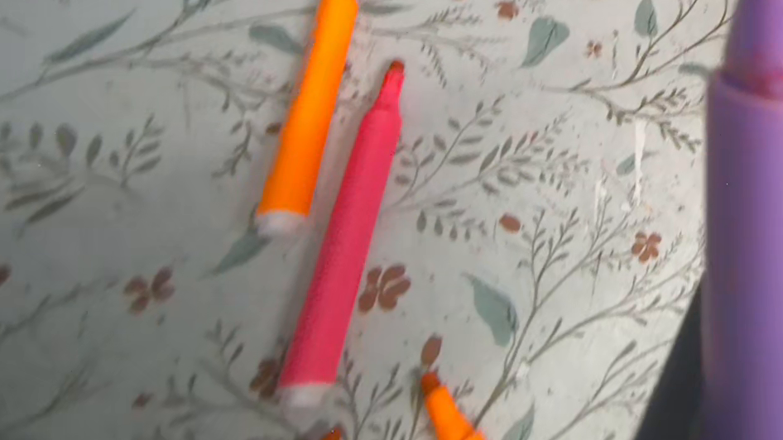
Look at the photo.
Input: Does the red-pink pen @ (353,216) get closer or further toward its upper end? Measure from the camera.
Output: Further
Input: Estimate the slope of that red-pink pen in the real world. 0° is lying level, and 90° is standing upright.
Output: 0 deg
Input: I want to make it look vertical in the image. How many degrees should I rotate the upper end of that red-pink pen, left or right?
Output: Turn it left by 16 deg
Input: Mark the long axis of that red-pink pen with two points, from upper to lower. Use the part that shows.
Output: (398,61) and (299,406)
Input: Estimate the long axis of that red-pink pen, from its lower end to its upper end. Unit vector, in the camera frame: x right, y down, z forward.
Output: (0.14, -0.95, 0.27)
